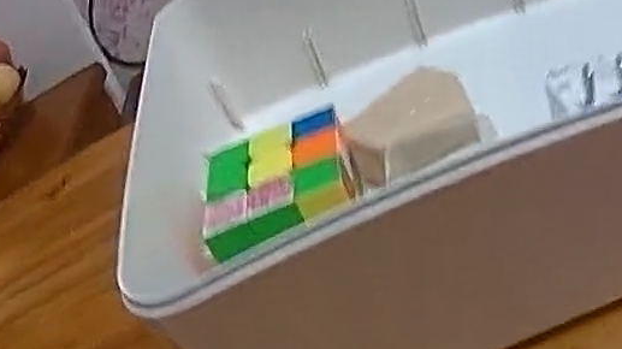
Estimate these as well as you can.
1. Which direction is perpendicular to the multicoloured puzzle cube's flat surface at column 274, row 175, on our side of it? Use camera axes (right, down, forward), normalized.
[-0.37, -0.75, -0.55]
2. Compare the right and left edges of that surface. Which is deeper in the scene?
left
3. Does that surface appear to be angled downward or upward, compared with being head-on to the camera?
up
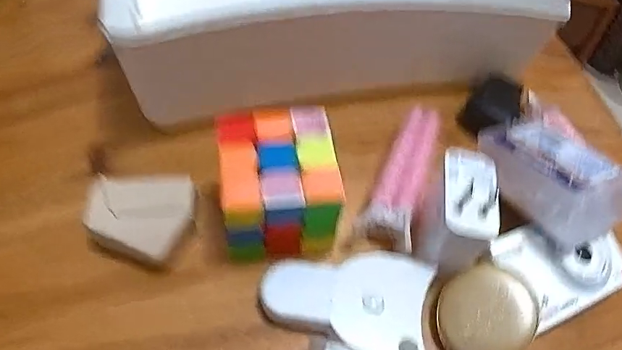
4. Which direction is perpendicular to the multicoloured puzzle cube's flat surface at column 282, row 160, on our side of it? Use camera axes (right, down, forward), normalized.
[0.07, -0.58, -0.81]
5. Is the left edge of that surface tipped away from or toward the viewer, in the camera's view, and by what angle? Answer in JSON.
{"direction": "toward", "degrees": 1}
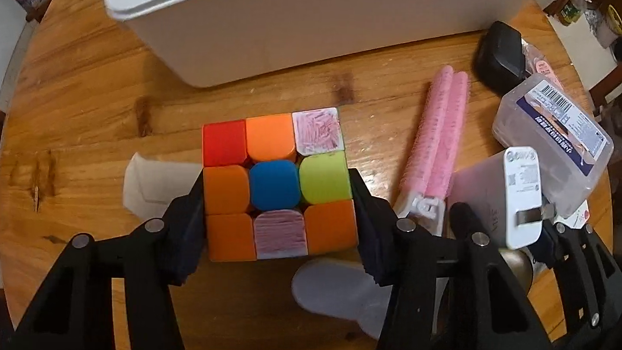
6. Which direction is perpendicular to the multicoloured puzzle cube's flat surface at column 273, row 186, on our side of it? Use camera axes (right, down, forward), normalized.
[0.01, -0.16, -0.99]
